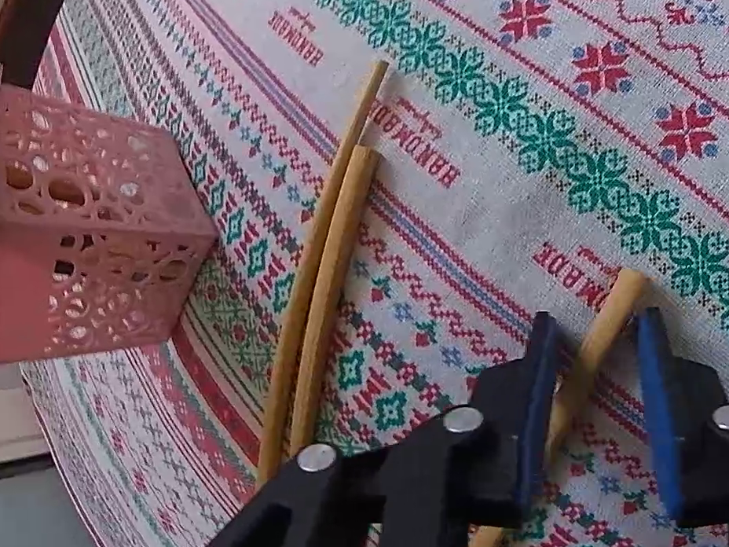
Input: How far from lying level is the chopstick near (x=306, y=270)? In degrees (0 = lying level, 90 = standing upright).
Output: 1°.
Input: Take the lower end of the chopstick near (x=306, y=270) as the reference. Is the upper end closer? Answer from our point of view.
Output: Yes.
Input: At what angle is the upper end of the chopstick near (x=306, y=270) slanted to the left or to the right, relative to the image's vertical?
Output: 15° to the right.
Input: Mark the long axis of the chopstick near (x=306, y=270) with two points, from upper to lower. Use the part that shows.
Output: (x=383, y=61) and (x=267, y=488)
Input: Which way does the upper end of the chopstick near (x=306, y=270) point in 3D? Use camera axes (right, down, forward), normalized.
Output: [0.31, -0.92, -0.24]
